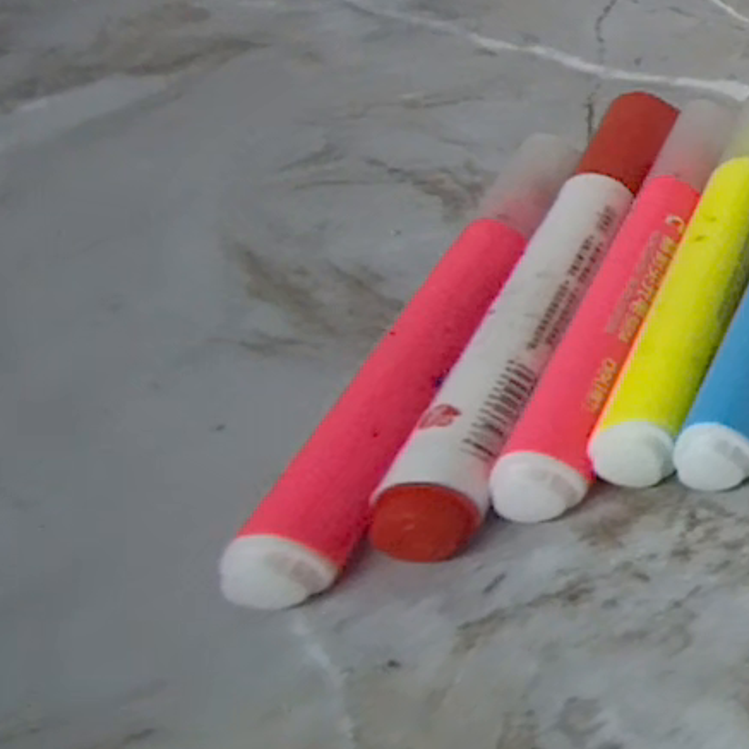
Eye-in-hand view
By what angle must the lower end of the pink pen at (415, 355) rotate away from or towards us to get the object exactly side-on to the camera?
Turn it away from us by 44 deg.
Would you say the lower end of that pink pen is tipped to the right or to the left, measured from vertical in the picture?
Left.
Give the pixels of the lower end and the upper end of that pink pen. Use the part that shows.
(248, 606) and (559, 138)
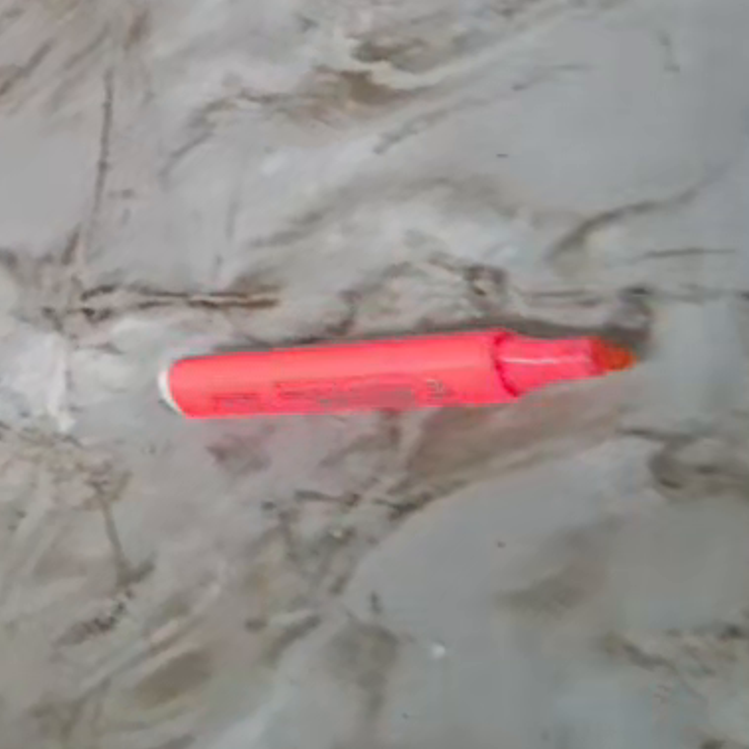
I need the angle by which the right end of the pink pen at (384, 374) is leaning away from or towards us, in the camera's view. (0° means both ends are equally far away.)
Towards by 32 deg.
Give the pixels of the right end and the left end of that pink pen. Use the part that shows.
(633, 355) and (161, 392)
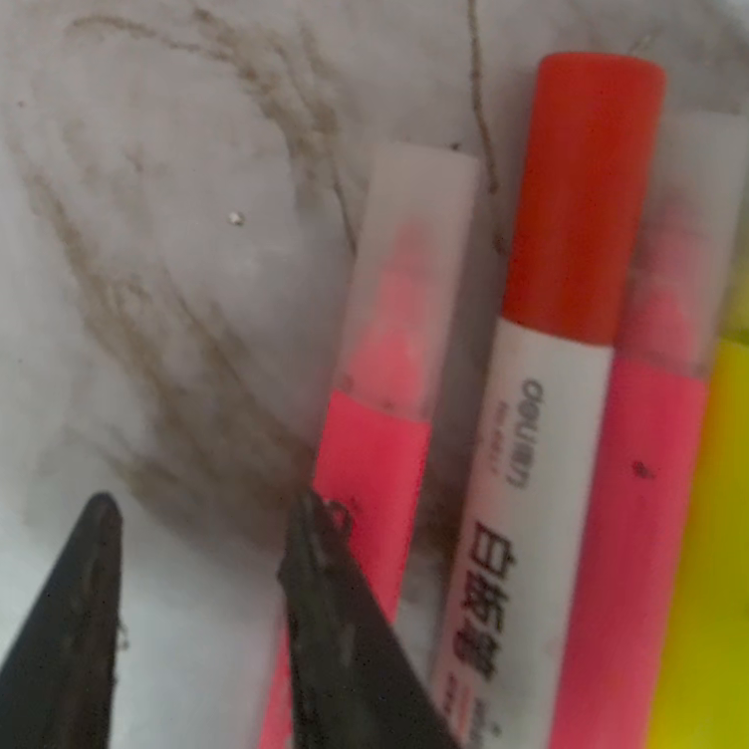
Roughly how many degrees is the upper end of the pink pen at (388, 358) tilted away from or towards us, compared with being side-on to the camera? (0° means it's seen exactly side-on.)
Towards by 2 deg.
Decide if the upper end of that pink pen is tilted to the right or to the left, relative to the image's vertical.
Right.
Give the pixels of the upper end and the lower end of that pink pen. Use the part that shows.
(425, 147) and (345, 599)
